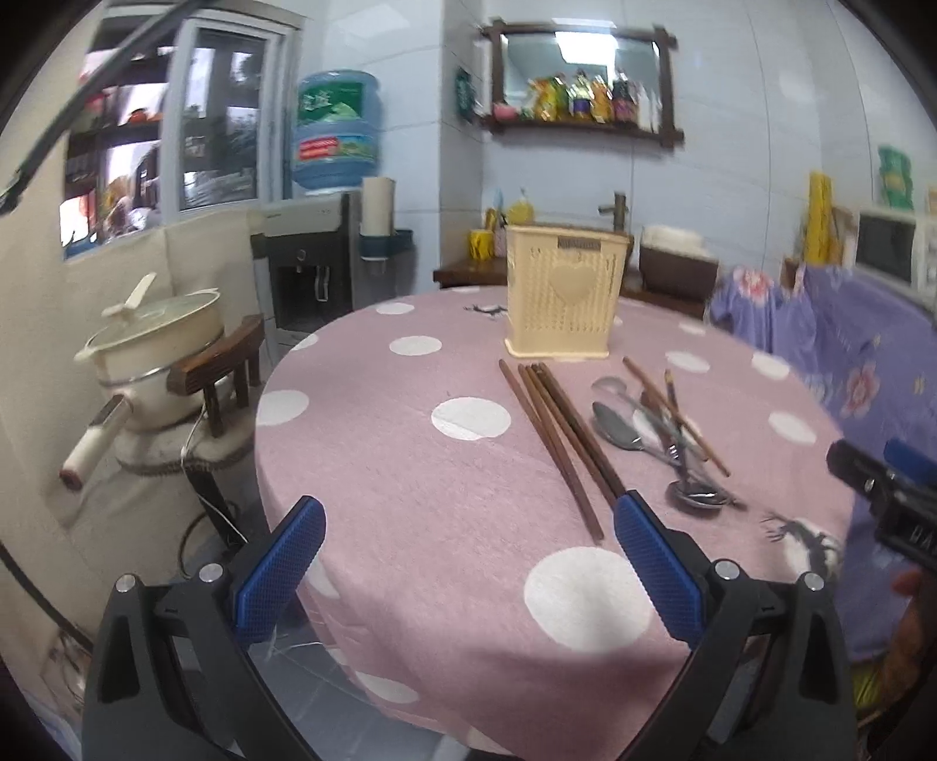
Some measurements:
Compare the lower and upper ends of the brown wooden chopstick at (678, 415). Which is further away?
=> upper
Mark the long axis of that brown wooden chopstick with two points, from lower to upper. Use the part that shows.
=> (729, 475) and (622, 358)
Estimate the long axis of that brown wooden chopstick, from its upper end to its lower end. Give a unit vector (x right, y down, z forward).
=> [0.04, 0.44, -0.90]
